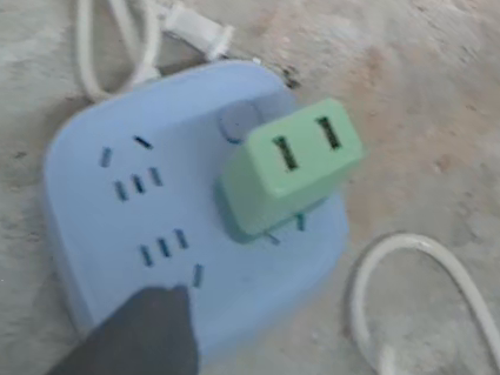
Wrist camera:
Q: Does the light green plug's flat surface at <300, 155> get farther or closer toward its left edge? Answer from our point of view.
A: Closer
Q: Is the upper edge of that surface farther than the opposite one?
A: Yes
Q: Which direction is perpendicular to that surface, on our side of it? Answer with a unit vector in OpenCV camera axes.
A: (0.27, -0.33, -0.91)
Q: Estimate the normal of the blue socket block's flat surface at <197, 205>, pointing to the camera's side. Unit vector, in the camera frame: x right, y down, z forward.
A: (0.21, -0.40, -0.89)
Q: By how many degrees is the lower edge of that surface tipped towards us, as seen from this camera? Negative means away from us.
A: 23
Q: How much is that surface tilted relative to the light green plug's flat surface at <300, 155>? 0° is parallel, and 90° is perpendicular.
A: 6 degrees
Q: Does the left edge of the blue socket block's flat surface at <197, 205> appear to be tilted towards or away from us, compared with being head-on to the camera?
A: Towards us
